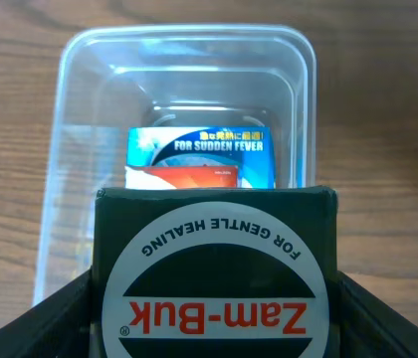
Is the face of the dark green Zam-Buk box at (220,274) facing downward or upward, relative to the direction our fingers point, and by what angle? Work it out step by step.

Normal (right, down, forward): x=0.00, y=-0.12, z=-0.99
Fingers: x=0.02, y=-0.42, z=0.91
Result: 32° upward

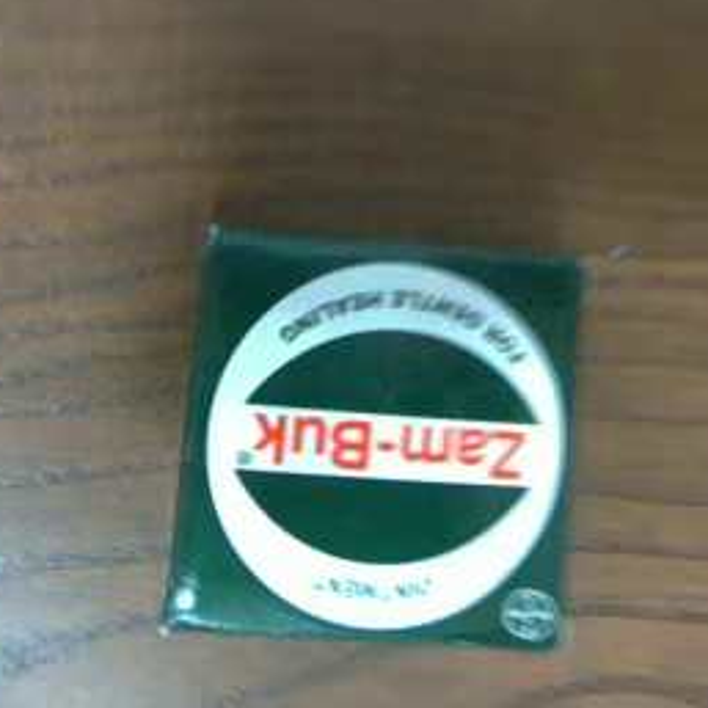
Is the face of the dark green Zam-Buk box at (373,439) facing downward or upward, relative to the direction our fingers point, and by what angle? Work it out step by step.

Normal (right, down, forward): x=0.13, y=0.05, z=-0.99
Fingers: x=0.00, y=-0.56, z=0.83
Result: 31° upward

